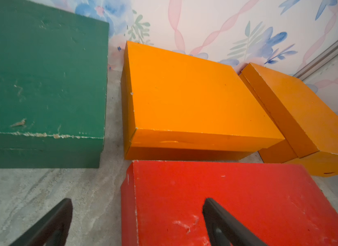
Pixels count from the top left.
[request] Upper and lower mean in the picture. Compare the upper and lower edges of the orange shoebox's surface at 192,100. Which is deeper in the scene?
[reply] Upper
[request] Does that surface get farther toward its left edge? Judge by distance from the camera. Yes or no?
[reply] No
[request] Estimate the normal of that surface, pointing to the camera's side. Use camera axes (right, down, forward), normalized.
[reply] x=0.42, y=-0.58, z=-0.70
